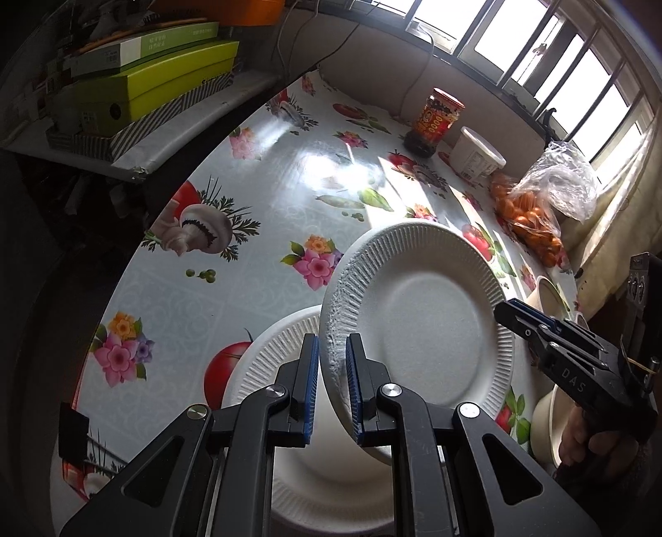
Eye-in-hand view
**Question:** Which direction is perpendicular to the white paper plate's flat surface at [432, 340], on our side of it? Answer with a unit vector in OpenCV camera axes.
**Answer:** (0.30, -0.41, -0.86)

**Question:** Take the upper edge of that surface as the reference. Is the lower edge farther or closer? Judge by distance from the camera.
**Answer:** closer

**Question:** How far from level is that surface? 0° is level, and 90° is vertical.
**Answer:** 7 deg

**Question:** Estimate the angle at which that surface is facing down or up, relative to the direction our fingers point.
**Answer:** 39 deg up

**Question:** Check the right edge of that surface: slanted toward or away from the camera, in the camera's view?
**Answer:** away from the camera

